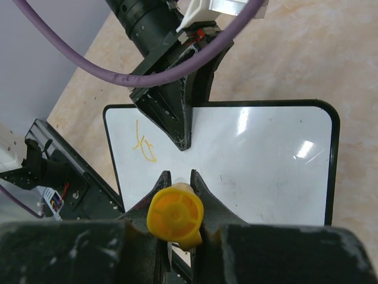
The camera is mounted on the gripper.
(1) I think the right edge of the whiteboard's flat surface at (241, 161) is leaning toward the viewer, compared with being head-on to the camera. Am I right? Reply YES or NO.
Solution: YES
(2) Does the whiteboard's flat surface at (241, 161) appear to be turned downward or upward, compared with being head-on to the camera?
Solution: Down
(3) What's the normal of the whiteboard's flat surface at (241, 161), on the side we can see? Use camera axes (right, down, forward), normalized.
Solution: [-0.55, 0.20, -0.81]
